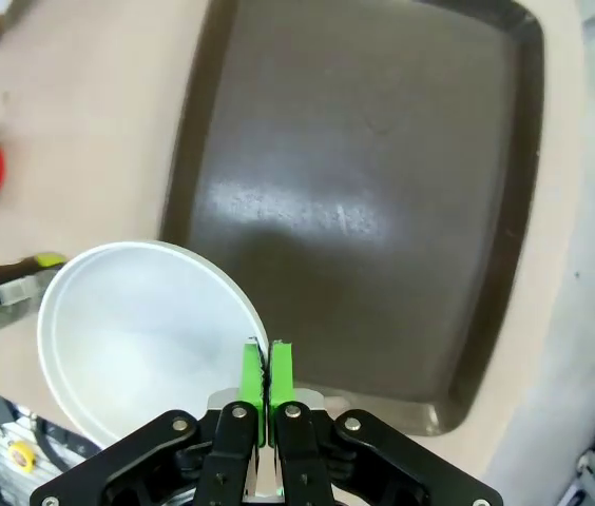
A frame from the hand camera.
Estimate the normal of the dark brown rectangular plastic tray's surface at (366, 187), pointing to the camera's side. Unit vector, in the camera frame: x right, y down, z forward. [-0.03, 0.12, -0.99]
